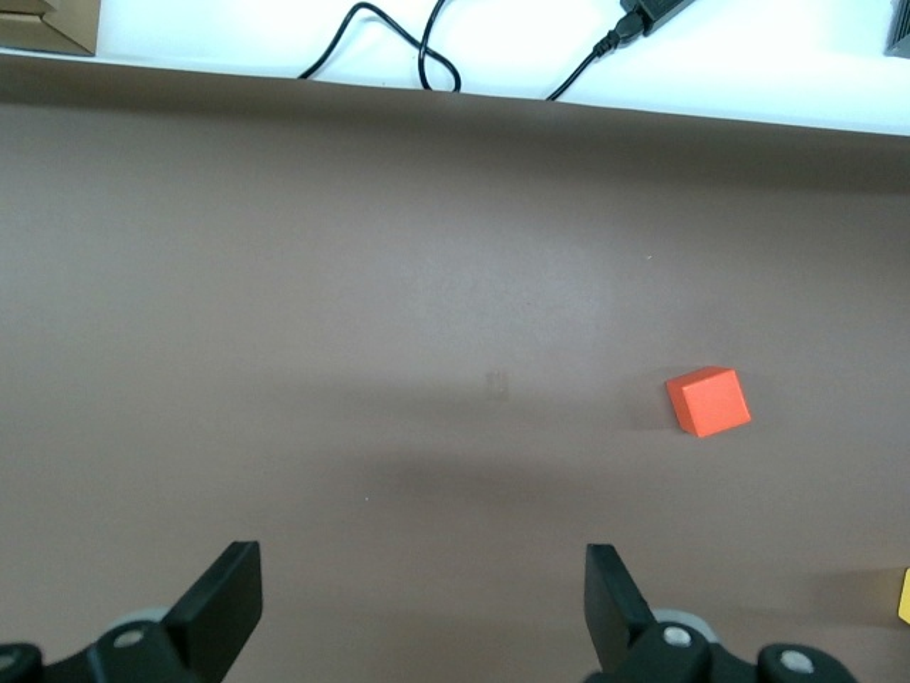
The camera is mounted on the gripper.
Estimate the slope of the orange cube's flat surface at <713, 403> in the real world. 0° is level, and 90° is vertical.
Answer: 1 degree
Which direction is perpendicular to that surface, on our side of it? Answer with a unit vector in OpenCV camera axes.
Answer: [-0.07, 0.03, -1.00]
